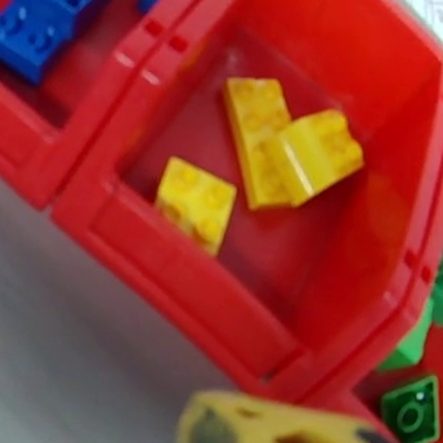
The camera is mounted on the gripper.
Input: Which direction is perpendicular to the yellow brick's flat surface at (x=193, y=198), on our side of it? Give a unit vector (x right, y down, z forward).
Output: [0.41, -0.27, -0.87]
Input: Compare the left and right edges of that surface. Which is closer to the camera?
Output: The left edge
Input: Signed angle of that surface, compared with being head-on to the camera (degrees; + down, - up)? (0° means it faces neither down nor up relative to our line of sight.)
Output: -19
